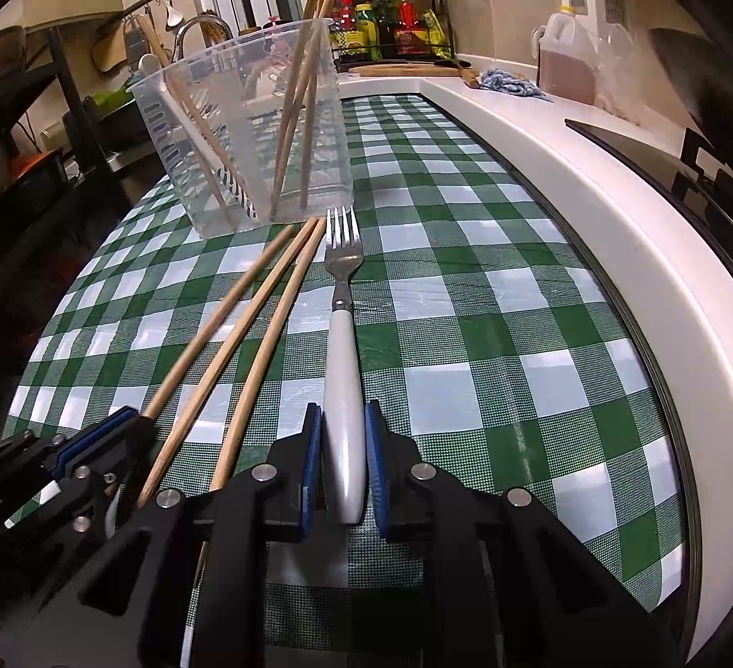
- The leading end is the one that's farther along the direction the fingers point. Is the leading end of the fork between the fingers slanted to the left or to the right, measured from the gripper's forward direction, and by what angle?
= 0 deg.
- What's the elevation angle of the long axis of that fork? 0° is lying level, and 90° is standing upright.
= 3 deg.
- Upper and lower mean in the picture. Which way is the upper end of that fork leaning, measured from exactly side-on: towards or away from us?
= Away.
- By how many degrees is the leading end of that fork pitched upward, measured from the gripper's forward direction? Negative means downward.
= 34
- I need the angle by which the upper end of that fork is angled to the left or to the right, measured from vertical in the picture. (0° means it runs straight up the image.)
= 0 deg.
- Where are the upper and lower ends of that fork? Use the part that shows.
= x=342, y=207 and x=344, y=524
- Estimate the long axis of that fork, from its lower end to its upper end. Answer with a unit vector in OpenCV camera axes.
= x=-0.05, y=-0.75, z=0.66
